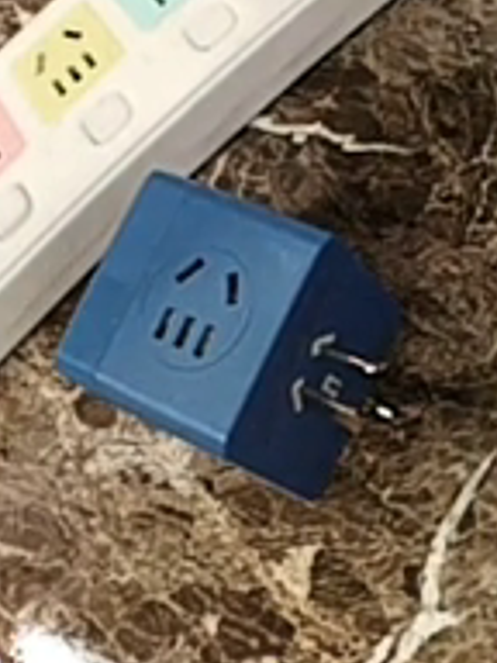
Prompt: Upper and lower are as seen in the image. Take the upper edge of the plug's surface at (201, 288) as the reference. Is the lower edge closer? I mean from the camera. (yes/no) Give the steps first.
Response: Normal (right, down, forward): x=-0.42, y=-0.32, z=-0.85
Result: yes

